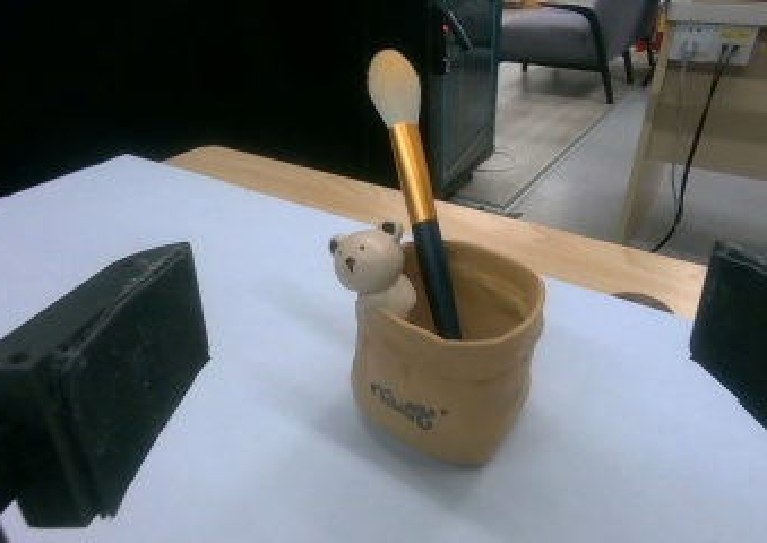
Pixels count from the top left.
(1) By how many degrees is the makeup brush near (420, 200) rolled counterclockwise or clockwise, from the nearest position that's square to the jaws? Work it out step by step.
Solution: Ends: upper (388, 49); lower (449, 340)
Axis, lower to upper (right, down, forward): (-0.18, -0.96, 0.21)
Fingers: (0.05, -0.31, 0.95)
Result: Counterclockwise by 13°
